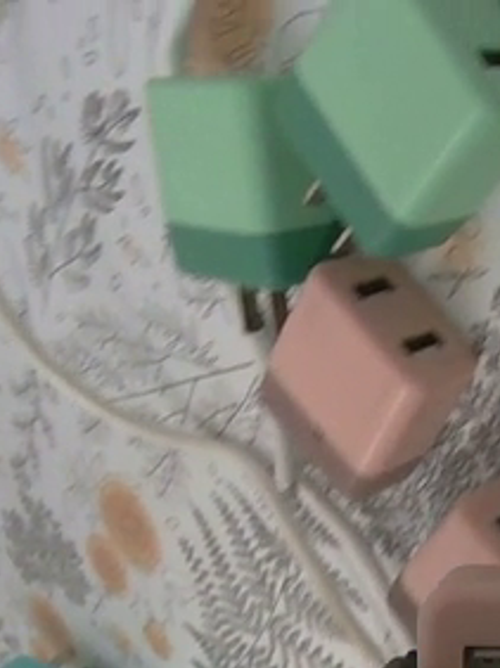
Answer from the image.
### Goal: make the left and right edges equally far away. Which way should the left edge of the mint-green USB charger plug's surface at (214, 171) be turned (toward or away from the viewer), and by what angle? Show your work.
Normal (right, down, forward): [-0.78, 0.22, -0.58]
Result: Turn it 54 degrees toward the viewer

